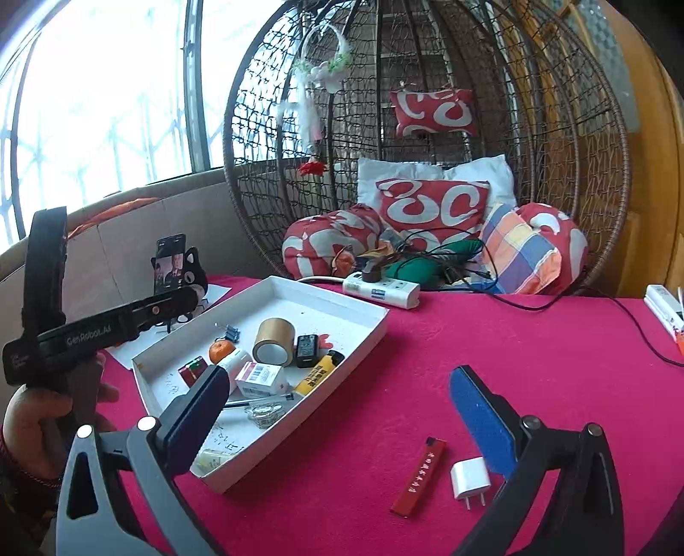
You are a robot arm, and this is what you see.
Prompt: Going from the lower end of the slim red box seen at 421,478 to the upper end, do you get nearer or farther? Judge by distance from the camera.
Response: Farther.

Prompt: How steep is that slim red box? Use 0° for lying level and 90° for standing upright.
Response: 0 deg.

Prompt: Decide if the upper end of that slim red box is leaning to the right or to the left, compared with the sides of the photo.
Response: Right.

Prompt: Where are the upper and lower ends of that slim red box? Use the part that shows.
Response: 440,439 and 400,516

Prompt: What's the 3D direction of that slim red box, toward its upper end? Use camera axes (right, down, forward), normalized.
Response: x=0.54, y=-0.43, z=0.72

